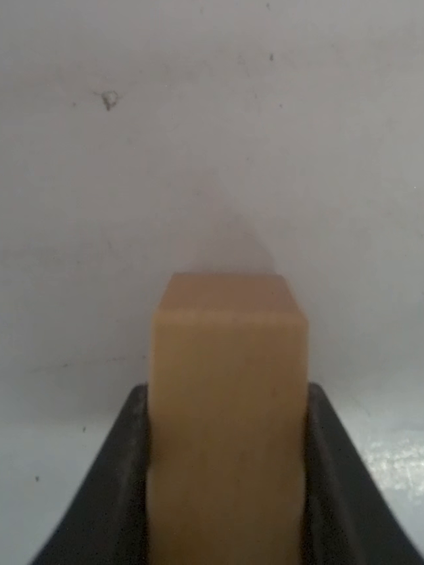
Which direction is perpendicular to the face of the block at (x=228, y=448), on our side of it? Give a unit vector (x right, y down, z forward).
x=0.00, y=0.19, z=-0.98
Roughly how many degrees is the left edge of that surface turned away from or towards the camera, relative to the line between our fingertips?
1° towards
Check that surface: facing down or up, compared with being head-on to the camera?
down
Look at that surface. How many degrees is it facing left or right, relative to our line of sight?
2° right
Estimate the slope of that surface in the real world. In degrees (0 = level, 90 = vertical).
4°
